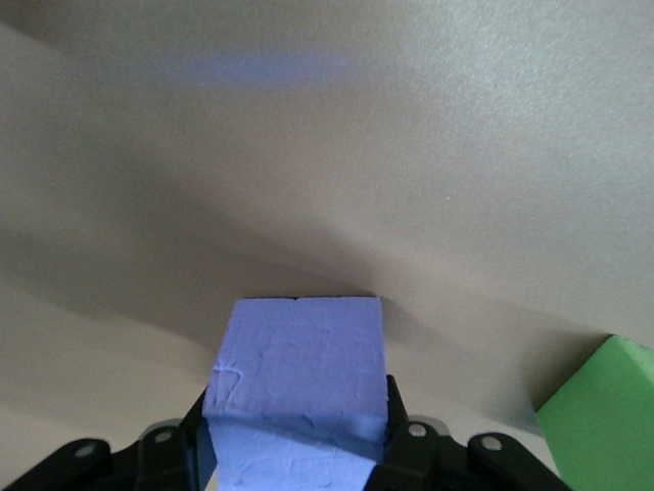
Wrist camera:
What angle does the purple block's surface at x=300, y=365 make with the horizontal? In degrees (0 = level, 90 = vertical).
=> 86 degrees
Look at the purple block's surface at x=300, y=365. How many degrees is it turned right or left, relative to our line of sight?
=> 6 degrees left
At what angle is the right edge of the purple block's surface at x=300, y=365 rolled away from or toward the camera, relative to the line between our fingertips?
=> 1 degree toward
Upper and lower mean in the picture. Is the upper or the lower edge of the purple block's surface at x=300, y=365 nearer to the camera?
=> lower
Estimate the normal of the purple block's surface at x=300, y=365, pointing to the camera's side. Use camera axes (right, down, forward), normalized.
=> x=-0.04, y=-0.85, z=-0.53
